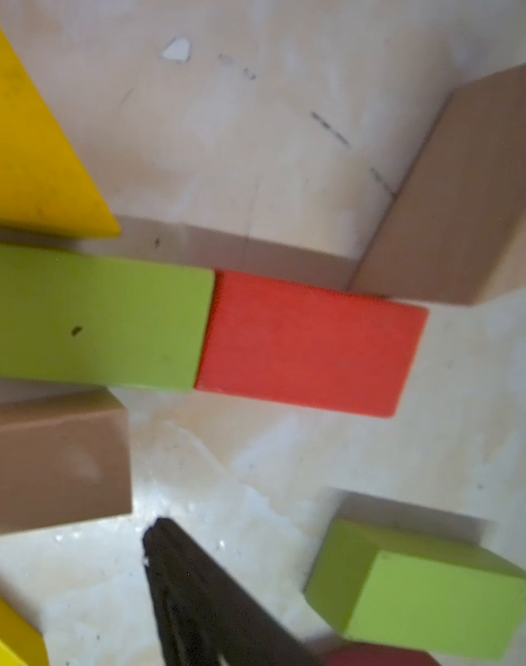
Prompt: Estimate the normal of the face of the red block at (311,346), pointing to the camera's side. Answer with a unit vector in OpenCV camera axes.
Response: [0.62, 0.21, -0.76]

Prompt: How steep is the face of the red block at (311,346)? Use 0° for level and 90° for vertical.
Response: 1°

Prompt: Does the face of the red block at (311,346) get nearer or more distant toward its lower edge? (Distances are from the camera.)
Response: More distant

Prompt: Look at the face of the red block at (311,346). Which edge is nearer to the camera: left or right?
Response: The left edge

